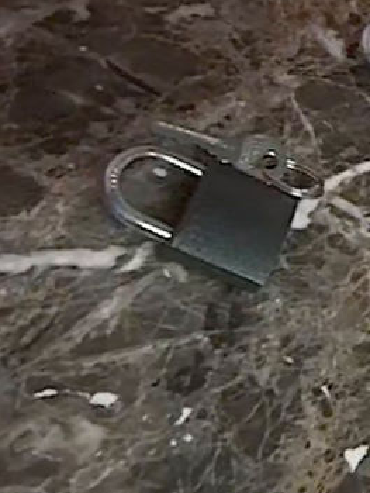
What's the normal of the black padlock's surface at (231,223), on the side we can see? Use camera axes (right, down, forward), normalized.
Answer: (0.29, -0.33, -0.90)
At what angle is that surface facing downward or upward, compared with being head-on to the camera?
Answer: Up by 22°.
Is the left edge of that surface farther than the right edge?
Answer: No.
